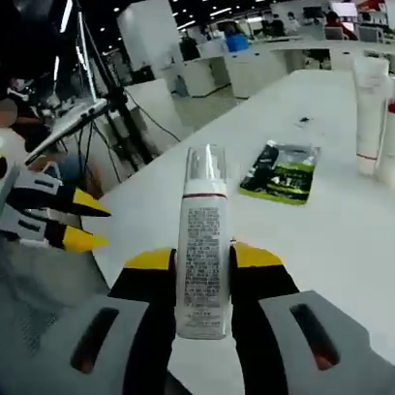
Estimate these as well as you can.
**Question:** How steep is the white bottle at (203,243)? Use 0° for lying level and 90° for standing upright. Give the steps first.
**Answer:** Ends: upper (205,144); lower (202,339)
Axis, lower to upper (right, down, forward): [0.03, -0.88, 0.48]
Up: [-0.29, -0.71, -0.64]
Result: 18°

